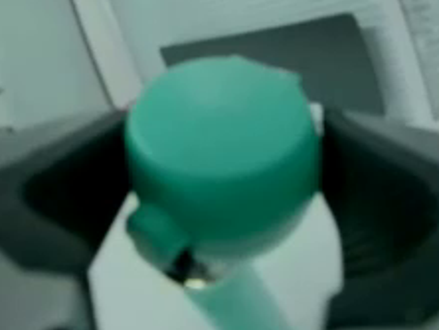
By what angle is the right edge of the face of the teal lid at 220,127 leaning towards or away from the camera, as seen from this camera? 0 degrees.
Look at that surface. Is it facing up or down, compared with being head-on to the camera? Up.
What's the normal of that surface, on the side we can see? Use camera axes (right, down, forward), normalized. [-0.01, -0.33, -0.94]
